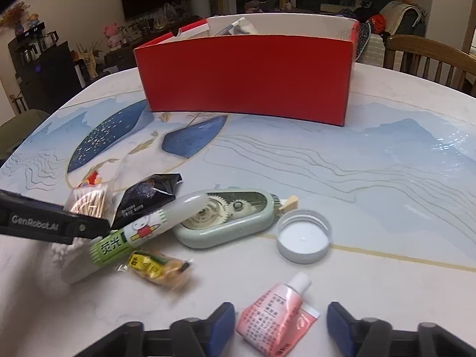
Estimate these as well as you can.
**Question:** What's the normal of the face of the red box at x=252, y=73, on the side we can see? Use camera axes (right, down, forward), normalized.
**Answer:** x=-0.36, y=0.69, z=-0.63

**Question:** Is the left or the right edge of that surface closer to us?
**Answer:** The right edge.

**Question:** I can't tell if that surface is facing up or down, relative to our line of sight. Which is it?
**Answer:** Down.

